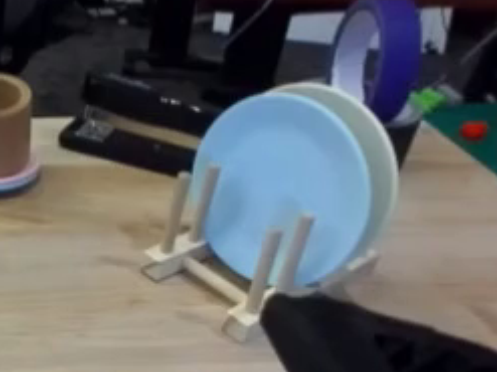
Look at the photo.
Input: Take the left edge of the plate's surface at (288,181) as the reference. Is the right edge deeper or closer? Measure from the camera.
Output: Closer
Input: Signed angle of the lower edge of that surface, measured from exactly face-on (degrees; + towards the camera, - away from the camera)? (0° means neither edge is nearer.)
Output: -8
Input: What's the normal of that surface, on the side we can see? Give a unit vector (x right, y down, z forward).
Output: (-0.55, 0.12, -0.83)
